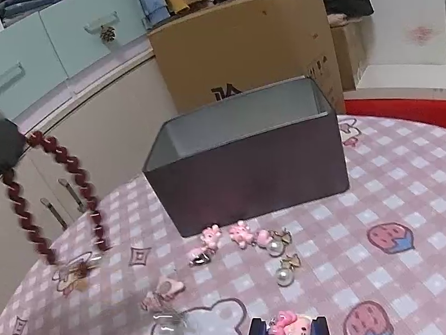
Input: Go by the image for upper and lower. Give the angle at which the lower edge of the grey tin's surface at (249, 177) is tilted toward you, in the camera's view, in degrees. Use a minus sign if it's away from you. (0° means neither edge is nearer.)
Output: -32
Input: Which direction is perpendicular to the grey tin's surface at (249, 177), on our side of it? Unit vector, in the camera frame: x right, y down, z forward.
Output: [-0.03, 0.50, -0.87]
